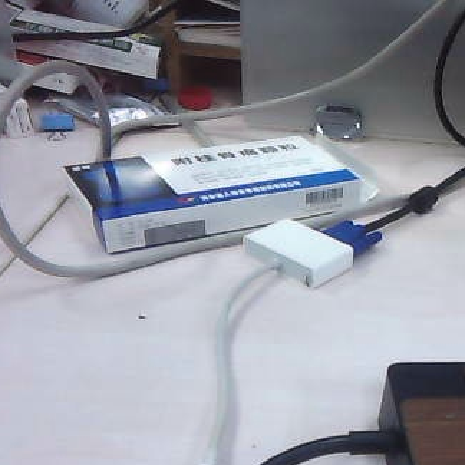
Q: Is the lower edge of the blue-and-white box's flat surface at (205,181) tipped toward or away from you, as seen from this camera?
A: Toward.
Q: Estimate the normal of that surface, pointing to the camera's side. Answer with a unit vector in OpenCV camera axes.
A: (-0.02, -0.88, -0.47)
